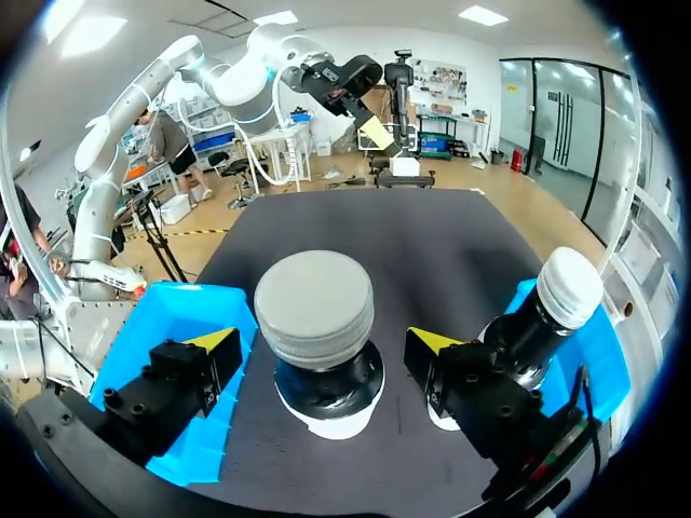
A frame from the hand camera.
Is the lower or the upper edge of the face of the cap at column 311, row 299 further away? the upper edge
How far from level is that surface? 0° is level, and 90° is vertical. 6°
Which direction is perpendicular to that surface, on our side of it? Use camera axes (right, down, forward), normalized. (-0.03, -0.70, -0.72)
